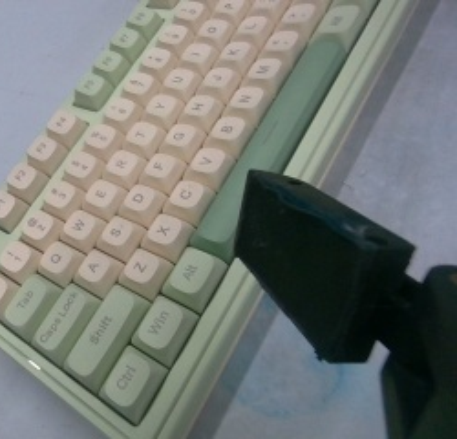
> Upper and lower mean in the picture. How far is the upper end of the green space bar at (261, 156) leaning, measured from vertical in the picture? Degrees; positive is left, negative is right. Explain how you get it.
Ends: upper (338, 43); lower (198, 250)
Result: -34
